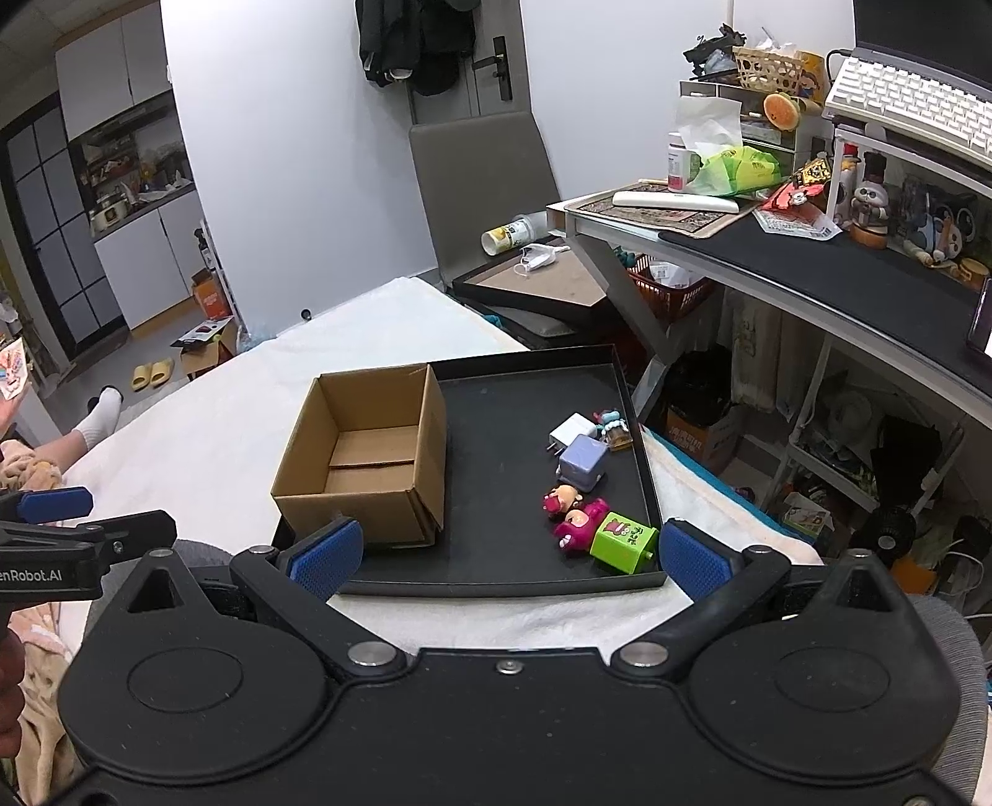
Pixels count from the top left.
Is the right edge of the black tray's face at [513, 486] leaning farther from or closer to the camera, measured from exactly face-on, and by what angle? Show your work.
Normal (right, down, forward): (-0.13, -0.74, -0.66)
Result: closer to the camera by 7 degrees

